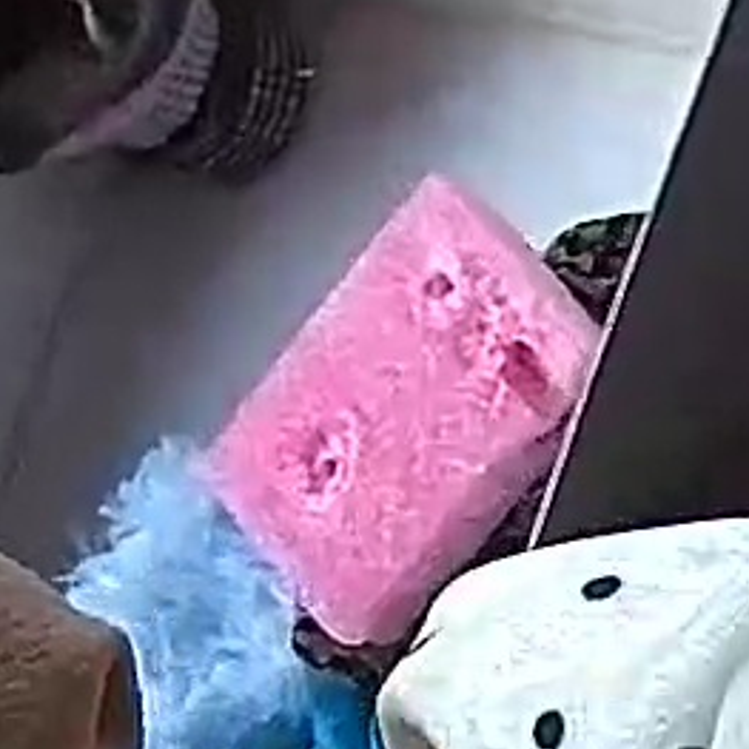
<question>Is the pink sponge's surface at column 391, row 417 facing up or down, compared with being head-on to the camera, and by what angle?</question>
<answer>8 degrees up.</answer>
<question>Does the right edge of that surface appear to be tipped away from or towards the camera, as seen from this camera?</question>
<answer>Towards.</answer>
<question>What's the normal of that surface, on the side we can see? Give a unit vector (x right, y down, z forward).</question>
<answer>x=-0.53, y=-0.14, z=-0.84</answer>
